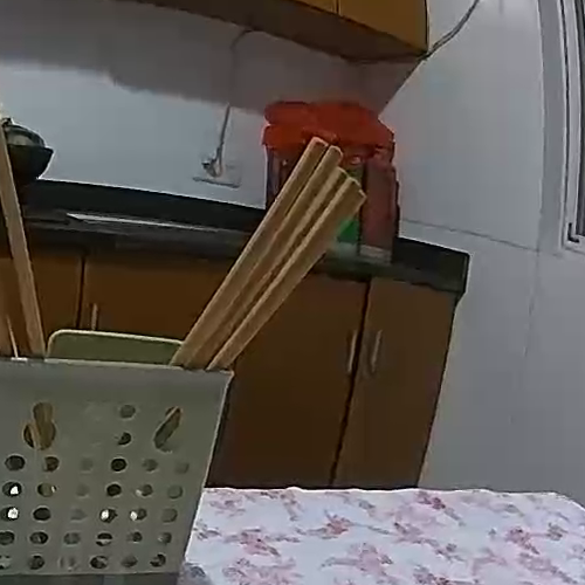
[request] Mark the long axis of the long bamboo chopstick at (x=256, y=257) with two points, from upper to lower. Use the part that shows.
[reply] (x=325, y=141) and (x=182, y=372)
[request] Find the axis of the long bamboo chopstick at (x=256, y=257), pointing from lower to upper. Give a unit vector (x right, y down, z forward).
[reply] (0.57, -0.81, -0.16)
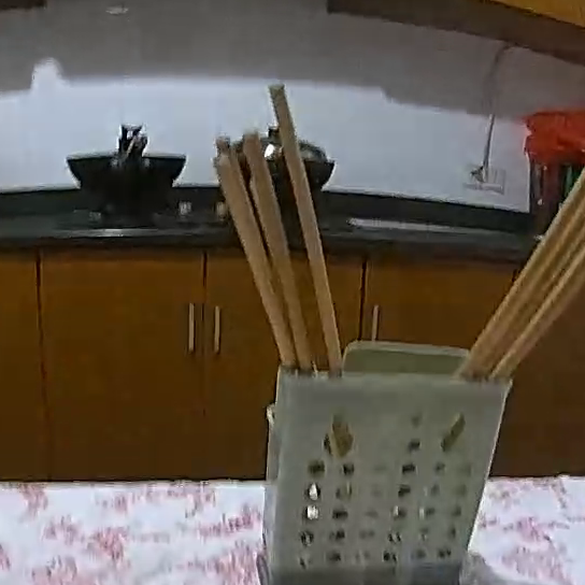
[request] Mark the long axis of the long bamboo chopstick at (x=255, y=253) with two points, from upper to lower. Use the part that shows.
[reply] (x=216, y=139) and (x=290, y=367)
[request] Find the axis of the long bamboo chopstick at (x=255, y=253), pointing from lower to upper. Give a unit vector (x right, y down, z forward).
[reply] (-0.23, -0.83, -0.50)
